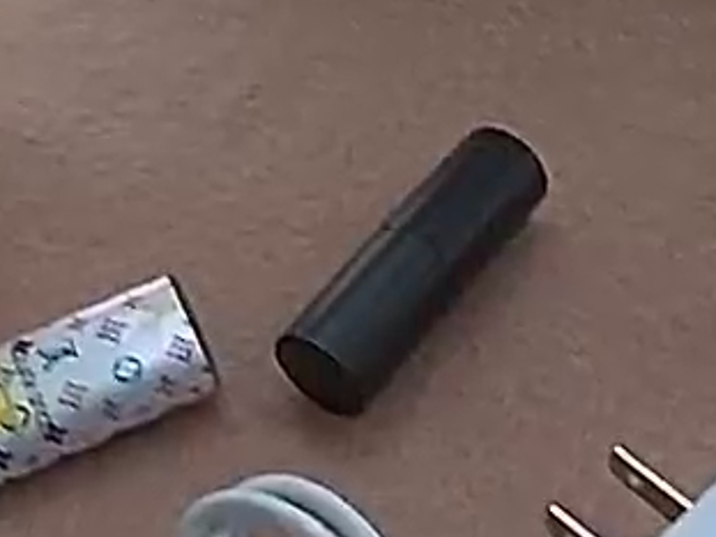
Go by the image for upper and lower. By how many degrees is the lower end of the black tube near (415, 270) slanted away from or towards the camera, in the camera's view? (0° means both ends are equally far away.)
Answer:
towards the camera by 31°
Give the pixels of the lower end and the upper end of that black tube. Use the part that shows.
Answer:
(302, 397) and (528, 143)
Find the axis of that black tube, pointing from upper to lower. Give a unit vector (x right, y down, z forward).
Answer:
[-0.59, 0.65, -0.48]
